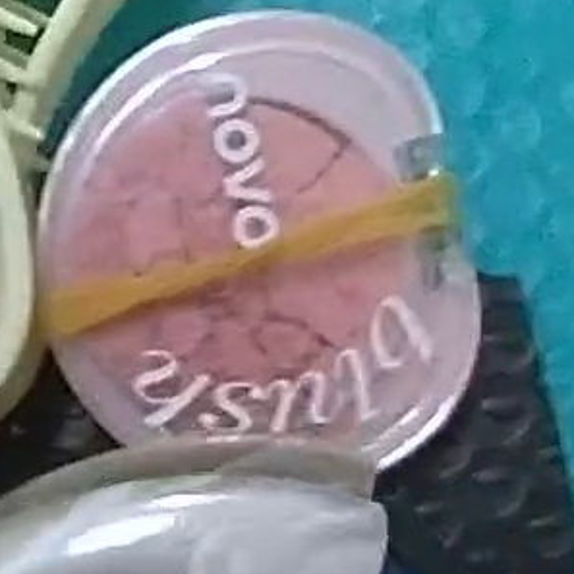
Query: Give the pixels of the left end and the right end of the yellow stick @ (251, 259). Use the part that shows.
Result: (43, 318) and (457, 196)
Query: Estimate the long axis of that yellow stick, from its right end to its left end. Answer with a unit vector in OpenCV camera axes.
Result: x=-0.94, y=0.27, z=-0.19
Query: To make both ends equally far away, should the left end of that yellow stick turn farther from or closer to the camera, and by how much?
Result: turn it farther from the camera by 10°
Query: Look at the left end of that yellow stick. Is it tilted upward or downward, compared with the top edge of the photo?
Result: downward
